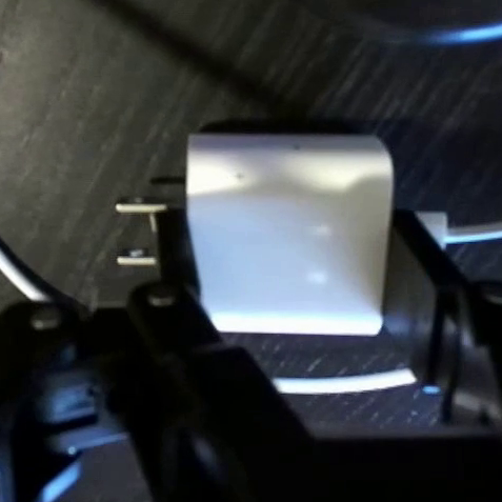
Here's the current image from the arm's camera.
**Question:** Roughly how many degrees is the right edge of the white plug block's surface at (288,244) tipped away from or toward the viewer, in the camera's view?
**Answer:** away by 6 degrees

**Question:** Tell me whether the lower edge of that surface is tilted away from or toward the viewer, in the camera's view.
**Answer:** away

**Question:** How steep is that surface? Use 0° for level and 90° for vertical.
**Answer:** 4 degrees

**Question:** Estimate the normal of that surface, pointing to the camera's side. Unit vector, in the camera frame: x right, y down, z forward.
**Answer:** x=0.06, y=0.29, z=-0.95

